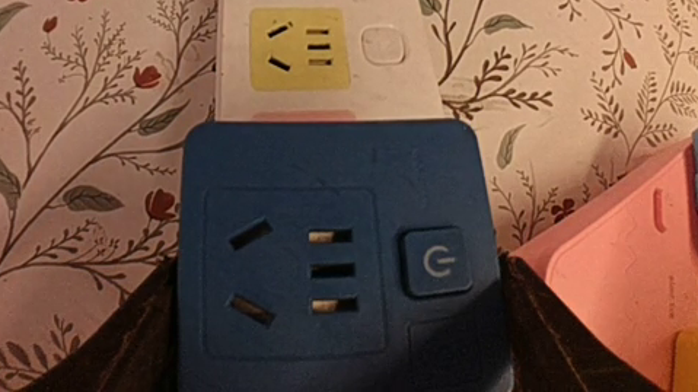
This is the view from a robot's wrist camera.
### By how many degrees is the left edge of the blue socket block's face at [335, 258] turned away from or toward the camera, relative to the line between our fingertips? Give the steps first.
Normal (right, down, forward): [0.16, -0.27, -0.95]
Line between the fingertips: [1.00, 0.00, 0.01]
Result: 9 degrees toward

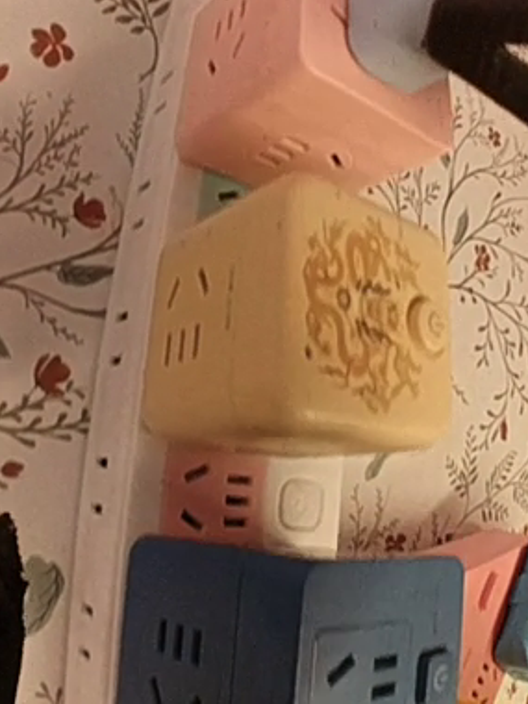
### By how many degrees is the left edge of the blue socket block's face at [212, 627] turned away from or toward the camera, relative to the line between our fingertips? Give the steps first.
Normal (right, down, forward): [-0.74, -0.25, -0.63]
Line between the fingertips: [1.00, 0.00, -0.03]
Result: 46 degrees away

